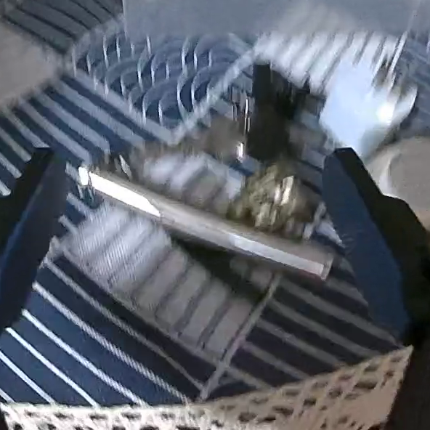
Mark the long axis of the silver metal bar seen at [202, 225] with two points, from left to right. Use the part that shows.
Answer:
[77, 171] and [330, 269]
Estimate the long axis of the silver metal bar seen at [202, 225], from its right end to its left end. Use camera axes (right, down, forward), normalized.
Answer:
x=-0.93, y=-0.37, z=-0.04
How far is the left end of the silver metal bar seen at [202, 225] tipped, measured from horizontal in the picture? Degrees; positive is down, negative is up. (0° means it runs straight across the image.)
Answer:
-21
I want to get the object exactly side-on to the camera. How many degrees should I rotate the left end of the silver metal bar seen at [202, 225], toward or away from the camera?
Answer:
Turn it away from the camera by 2°
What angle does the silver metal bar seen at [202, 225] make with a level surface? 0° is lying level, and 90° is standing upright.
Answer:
6°
